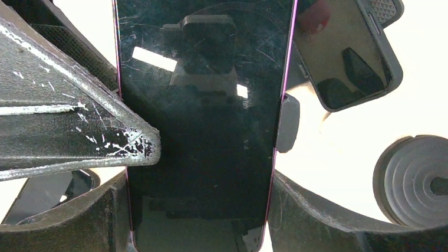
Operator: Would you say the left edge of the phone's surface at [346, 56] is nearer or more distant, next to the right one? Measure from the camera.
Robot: More distant.
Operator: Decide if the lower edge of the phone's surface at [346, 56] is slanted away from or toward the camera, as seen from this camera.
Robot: Away.
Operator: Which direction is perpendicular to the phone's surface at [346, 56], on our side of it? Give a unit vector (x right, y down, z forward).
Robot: x=-0.82, y=0.35, z=-0.46
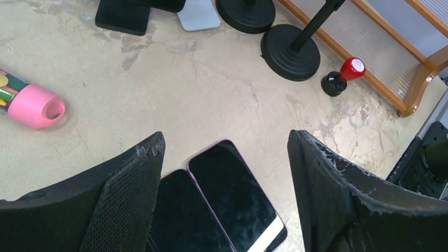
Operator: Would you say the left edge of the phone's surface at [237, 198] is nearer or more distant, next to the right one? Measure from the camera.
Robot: Nearer.
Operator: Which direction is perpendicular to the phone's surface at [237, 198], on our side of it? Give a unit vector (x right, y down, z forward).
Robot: x=0.32, y=-0.35, z=-0.88
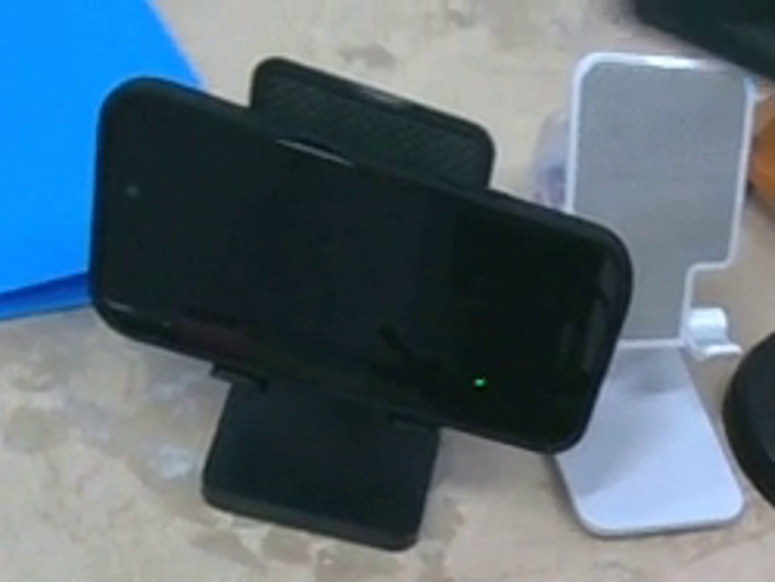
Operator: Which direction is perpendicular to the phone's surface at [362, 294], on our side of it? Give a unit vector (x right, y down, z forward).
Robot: x=-0.13, y=0.37, z=-0.92
